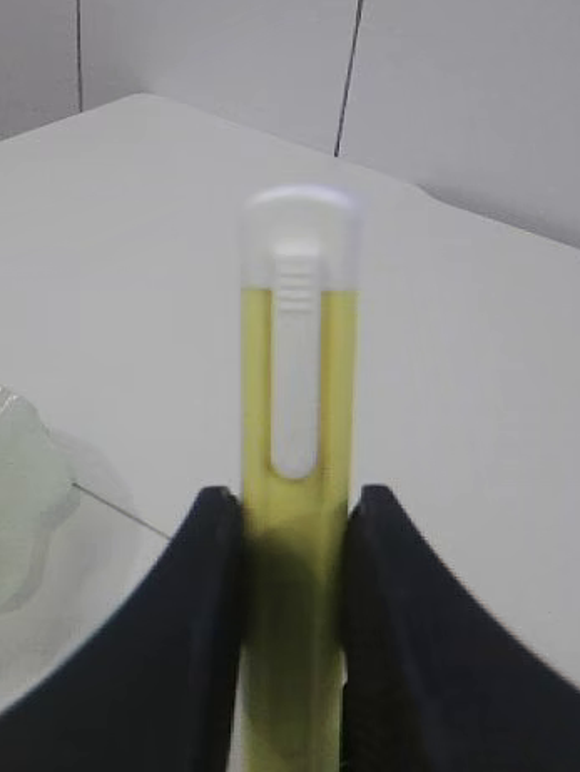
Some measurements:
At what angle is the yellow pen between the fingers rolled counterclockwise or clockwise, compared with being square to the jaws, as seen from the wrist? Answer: clockwise by 1 degree
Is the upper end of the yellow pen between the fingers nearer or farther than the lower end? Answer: nearer
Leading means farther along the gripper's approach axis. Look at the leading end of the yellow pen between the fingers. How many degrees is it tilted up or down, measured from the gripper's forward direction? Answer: up by 73 degrees
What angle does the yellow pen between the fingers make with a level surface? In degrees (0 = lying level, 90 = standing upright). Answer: 63 degrees
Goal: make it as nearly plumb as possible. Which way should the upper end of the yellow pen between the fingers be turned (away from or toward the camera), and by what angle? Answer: turn it toward the camera by 26 degrees
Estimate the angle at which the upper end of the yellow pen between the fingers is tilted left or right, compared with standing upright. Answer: left by 9 degrees
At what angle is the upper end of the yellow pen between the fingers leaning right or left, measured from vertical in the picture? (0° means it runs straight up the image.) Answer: right by 1 degree
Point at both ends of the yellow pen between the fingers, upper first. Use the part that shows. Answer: [300, 186] and [292, 771]
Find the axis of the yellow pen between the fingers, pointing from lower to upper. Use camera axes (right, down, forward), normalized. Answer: x=0.01, y=-0.98, z=-0.19
